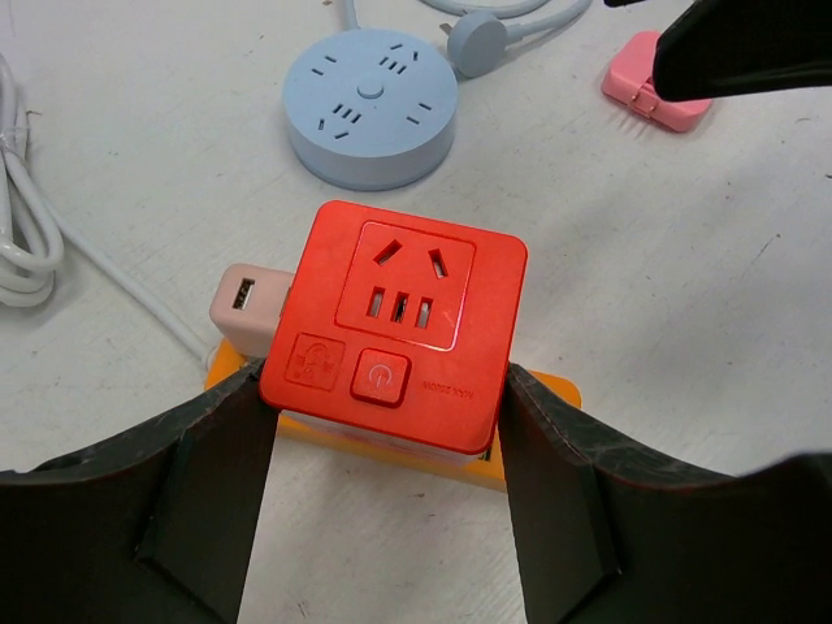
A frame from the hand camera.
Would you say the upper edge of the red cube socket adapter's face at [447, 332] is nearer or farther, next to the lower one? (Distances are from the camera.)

Farther.

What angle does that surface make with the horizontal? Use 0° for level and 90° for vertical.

5°.

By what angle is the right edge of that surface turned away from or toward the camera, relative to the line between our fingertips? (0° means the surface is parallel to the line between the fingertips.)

0°.

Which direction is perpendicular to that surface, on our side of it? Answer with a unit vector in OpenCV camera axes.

x=0.00, y=-0.32, z=-0.95

